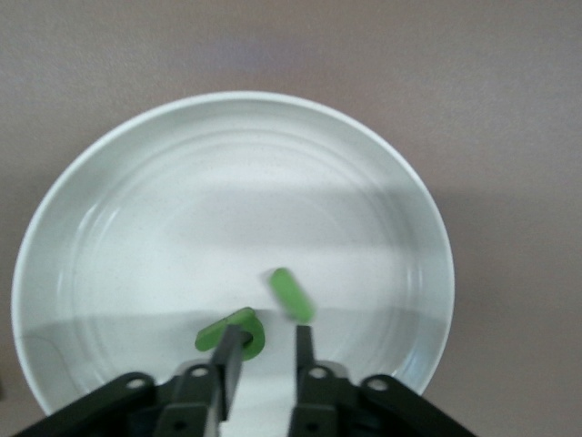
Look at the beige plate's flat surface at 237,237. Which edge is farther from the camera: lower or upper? Lower
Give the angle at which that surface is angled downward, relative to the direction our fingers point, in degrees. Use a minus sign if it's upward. 5
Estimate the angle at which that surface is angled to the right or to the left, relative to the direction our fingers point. 8 deg right
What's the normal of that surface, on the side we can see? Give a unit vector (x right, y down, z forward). [0.15, 0.20, -0.97]
